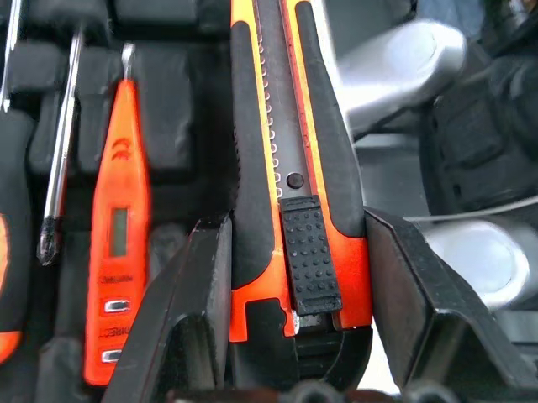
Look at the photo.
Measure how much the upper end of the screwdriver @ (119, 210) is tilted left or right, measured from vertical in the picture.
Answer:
right by 4 degrees
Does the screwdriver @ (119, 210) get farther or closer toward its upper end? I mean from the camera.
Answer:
farther
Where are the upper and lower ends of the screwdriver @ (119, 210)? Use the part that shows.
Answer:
(132, 44) and (107, 384)
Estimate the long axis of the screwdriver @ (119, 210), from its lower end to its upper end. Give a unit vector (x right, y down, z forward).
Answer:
x=-0.08, y=-0.93, z=0.35
